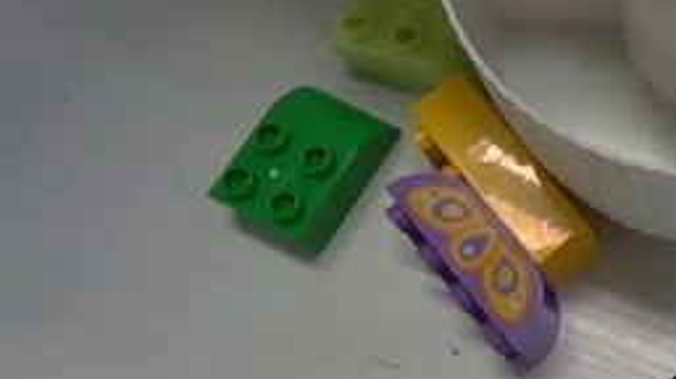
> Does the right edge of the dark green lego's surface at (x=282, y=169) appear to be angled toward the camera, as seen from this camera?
yes
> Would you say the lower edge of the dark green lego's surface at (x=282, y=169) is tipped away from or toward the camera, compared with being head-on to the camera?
toward the camera
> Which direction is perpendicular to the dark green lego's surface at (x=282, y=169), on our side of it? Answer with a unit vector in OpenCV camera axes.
(-0.32, -0.30, -0.90)
